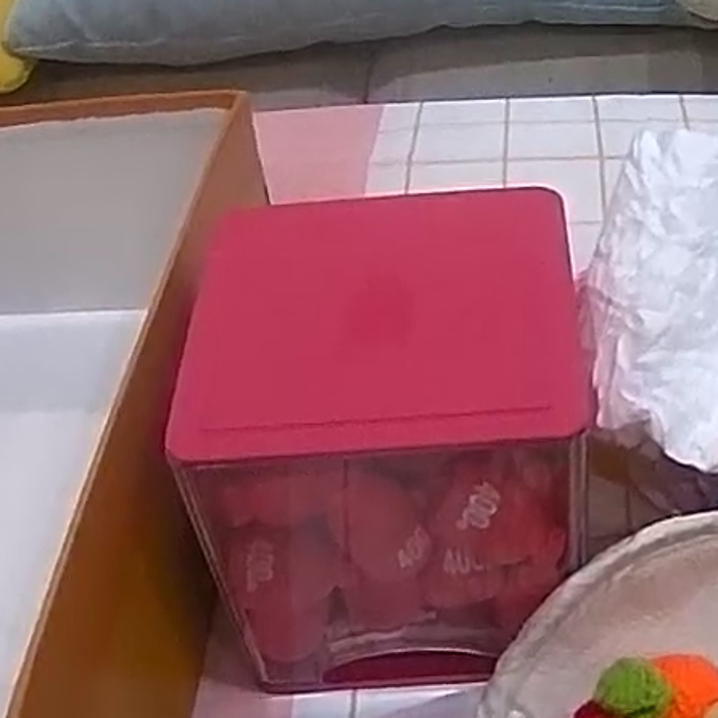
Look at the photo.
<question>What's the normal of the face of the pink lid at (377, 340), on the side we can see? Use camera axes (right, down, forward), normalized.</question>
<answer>[-0.12, -0.73, -0.68]</answer>
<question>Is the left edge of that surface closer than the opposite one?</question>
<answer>No.</answer>
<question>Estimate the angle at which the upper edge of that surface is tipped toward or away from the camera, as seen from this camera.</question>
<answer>48 deg away from the camera.</answer>
